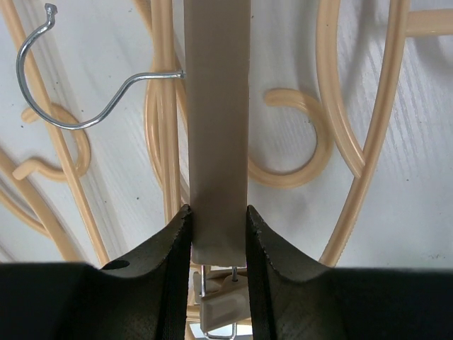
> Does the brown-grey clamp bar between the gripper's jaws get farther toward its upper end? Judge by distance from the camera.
No.
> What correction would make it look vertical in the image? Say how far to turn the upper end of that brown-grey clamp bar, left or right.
0°.
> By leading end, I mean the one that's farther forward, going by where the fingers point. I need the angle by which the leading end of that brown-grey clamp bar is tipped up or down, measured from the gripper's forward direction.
Up by 55°.
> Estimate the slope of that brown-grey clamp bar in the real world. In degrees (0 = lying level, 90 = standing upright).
8°.
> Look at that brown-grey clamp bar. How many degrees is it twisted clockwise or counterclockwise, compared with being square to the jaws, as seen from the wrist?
0°.
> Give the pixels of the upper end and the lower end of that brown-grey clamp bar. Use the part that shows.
(x=219, y=0) and (x=219, y=266)
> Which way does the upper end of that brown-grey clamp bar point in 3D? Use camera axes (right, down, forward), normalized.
(0.01, -0.97, -0.26)
